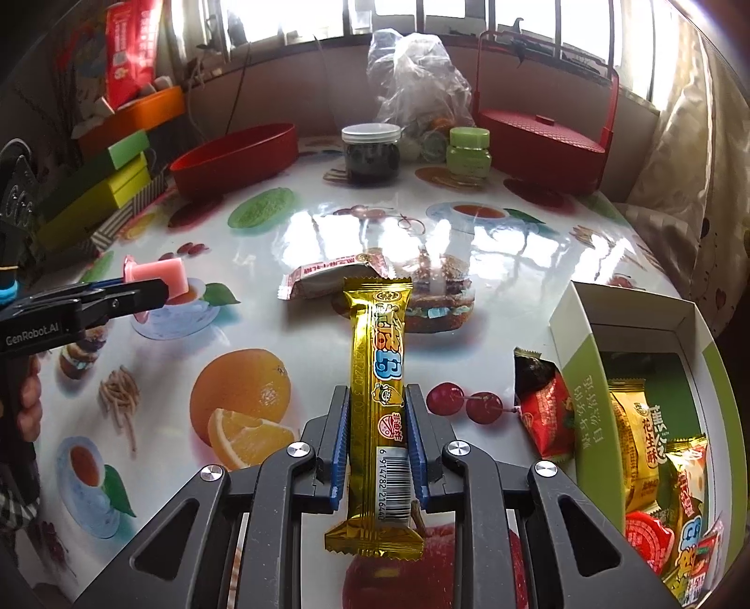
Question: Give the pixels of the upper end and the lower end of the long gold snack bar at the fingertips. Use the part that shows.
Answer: <379, 278> and <376, 560>

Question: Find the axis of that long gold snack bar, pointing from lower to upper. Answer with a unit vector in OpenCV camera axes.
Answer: x=0.01, y=-0.80, z=0.61

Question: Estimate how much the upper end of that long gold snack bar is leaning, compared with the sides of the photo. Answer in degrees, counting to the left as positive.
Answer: -1

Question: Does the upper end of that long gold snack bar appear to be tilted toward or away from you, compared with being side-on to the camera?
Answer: away

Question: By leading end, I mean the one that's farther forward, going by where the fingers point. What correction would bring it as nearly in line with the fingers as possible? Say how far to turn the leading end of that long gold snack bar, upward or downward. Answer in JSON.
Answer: {"turn": "down", "degrees": 41}

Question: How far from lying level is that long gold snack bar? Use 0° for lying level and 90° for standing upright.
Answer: 5 degrees

